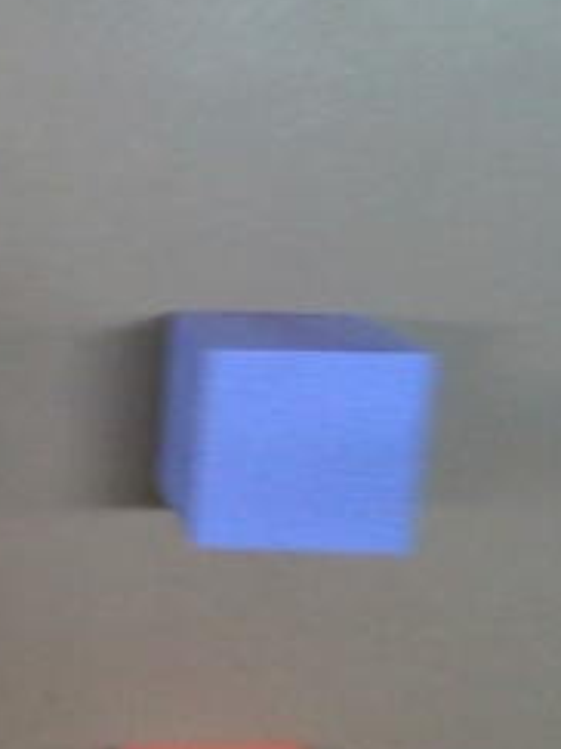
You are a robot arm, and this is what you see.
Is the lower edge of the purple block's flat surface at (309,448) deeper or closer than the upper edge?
deeper
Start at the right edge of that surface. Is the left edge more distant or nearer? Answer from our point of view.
nearer
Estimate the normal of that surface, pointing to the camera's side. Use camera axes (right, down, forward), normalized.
[0.25, 0.24, -0.94]
